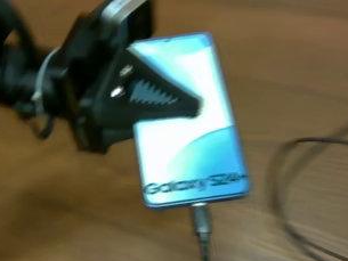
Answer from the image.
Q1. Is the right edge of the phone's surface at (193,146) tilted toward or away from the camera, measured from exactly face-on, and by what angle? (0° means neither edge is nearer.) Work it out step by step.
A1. Normal (right, down, forward): (0.03, -0.51, -0.86)
Result: away by 5 degrees

